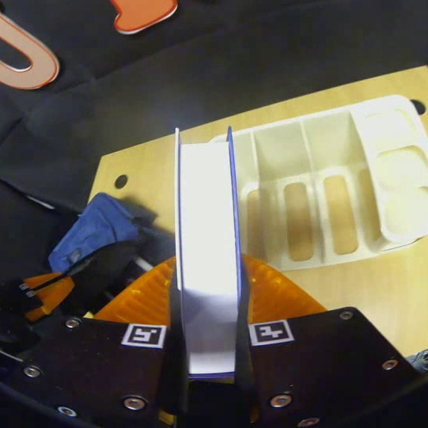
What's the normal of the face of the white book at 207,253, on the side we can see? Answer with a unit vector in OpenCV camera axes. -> (0.01, -0.18, -0.98)
